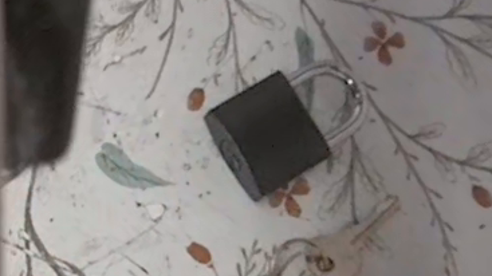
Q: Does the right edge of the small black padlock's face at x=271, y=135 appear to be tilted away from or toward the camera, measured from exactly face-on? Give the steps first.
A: Normal (right, down, forward): [0.29, -0.33, -0.90]
Result: away
